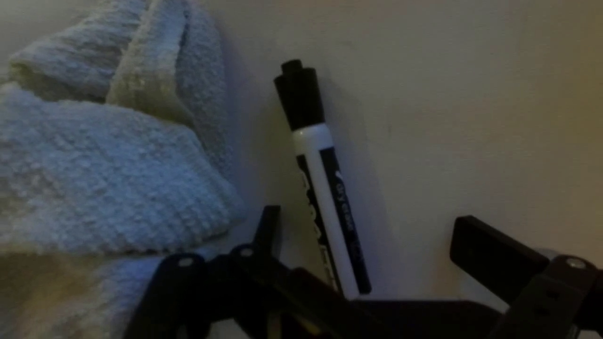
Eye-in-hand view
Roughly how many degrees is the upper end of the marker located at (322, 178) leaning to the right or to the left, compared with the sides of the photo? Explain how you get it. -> Ends: upper (291, 60); lower (354, 298)
Result: left by 15 degrees
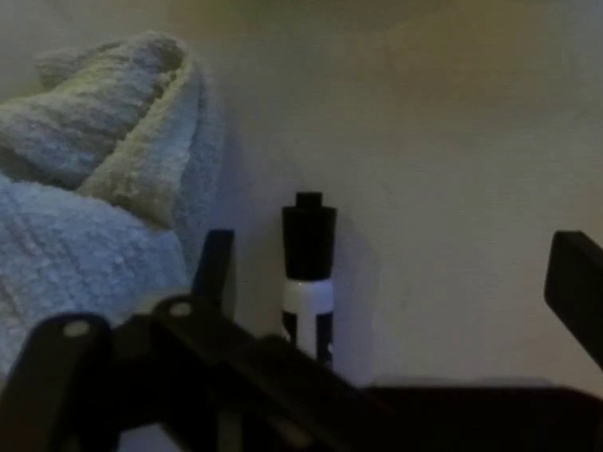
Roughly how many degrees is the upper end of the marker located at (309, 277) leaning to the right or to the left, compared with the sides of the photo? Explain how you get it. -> Ends: upper (307, 192); lower (310, 367)
Result: left by 1 degree
